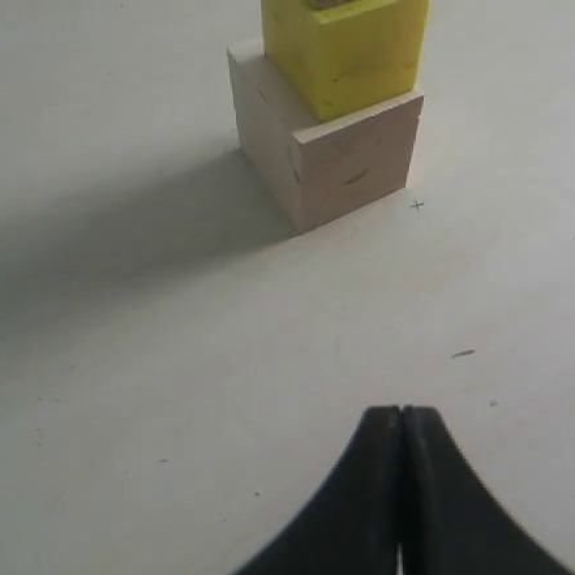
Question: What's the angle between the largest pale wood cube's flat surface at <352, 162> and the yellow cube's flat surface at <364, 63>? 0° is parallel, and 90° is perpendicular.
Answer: 4 deg

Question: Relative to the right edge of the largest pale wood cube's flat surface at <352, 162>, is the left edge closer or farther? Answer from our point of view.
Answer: closer

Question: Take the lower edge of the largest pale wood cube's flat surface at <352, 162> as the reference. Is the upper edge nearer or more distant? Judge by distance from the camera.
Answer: nearer

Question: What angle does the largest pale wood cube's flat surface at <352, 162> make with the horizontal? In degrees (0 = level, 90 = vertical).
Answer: 89 deg

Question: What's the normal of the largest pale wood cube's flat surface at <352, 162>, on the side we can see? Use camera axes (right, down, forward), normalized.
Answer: [0.47, 0.76, -0.45]

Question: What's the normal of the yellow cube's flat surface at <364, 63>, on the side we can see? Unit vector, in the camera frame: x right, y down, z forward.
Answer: [0.41, 0.77, -0.48]

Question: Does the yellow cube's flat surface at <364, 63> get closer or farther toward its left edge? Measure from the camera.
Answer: closer

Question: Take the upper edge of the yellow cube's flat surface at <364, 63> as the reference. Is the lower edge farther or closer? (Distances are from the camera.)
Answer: farther

